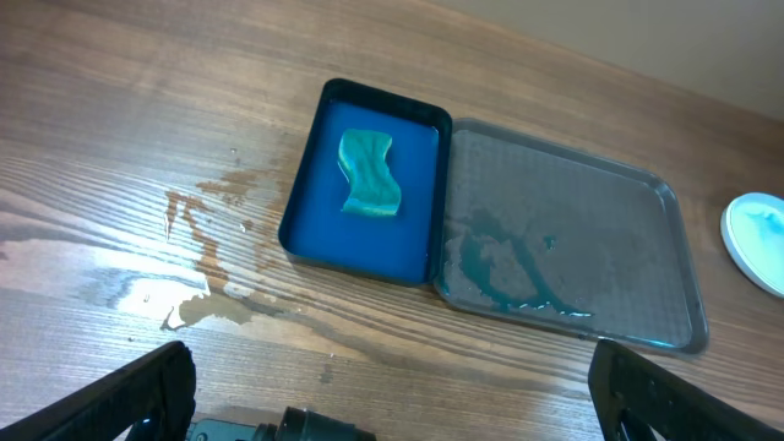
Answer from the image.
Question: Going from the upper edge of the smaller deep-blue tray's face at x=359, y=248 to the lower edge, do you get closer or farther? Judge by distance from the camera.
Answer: closer

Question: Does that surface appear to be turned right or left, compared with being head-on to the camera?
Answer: right

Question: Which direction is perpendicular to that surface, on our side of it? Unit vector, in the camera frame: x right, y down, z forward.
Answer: x=0.24, y=-0.43, z=-0.87

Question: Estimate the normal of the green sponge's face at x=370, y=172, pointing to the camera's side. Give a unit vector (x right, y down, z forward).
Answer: x=0.21, y=-0.42, z=-0.88

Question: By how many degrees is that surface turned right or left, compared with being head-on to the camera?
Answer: right by 11°

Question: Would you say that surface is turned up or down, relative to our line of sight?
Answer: up

